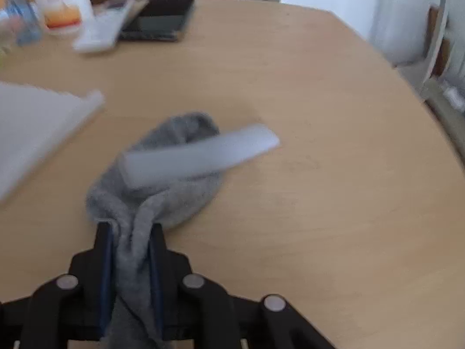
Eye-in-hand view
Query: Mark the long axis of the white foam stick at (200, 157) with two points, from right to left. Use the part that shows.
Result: (277, 134) and (122, 178)
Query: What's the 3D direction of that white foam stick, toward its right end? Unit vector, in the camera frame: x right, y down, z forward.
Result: x=0.79, y=-0.26, z=0.55
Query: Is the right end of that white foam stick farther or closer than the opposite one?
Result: Farther
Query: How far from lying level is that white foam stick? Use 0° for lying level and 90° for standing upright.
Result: 9 degrees
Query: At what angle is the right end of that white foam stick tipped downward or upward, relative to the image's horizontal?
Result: Upward by 16 degrees
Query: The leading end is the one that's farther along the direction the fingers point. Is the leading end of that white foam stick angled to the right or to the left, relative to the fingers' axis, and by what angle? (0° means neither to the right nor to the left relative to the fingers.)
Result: To the right by 74 degrees
